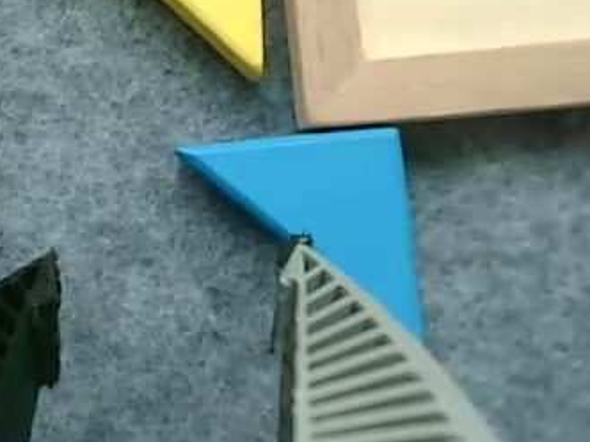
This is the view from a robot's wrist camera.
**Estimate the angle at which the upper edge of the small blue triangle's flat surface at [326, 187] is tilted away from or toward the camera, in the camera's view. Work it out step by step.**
Normal (right, down, forward): [0.15, 0.06, -0.99]
Result: Toward the camera by 1 deg.

